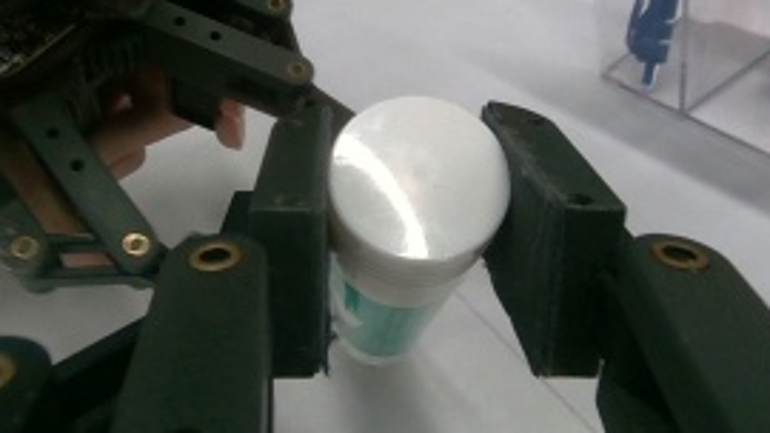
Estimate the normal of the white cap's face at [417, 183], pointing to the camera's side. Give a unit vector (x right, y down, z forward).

x=0.06, y=-0.39, z=-0.92

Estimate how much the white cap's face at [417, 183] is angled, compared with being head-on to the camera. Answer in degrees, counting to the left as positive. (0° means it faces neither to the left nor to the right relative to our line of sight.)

-7

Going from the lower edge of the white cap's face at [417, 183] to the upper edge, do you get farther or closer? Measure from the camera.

Farther.

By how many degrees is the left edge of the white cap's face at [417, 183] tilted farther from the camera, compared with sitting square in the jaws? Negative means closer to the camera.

0

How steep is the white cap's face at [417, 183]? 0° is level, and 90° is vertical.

26 deg.

